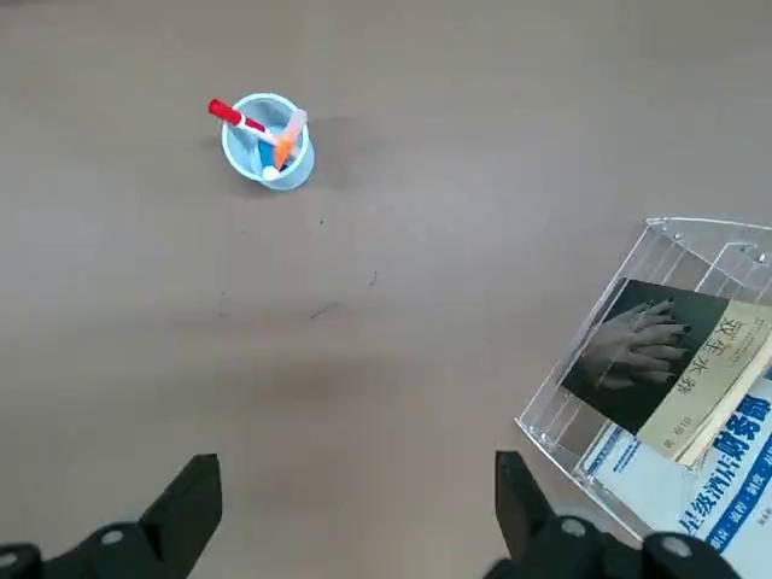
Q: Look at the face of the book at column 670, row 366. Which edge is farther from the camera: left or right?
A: left
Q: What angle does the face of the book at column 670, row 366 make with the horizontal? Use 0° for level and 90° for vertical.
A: 80°
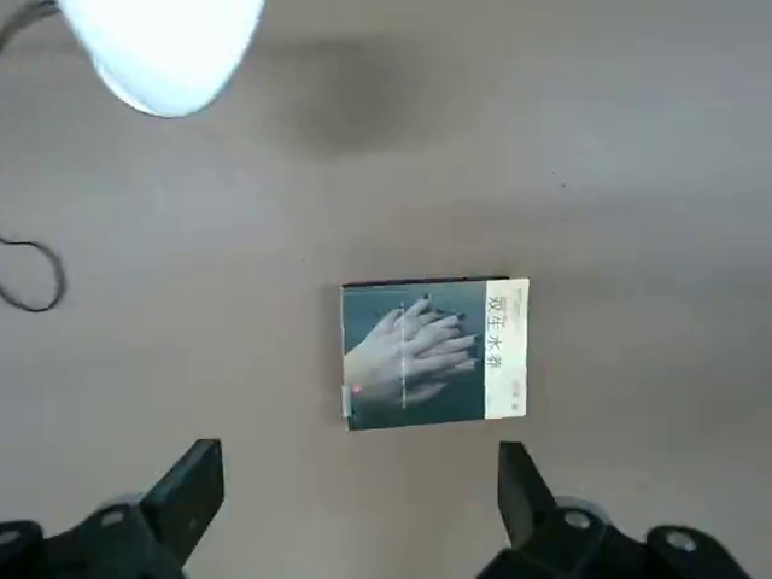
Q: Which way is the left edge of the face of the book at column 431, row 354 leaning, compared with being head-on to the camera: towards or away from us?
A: towards
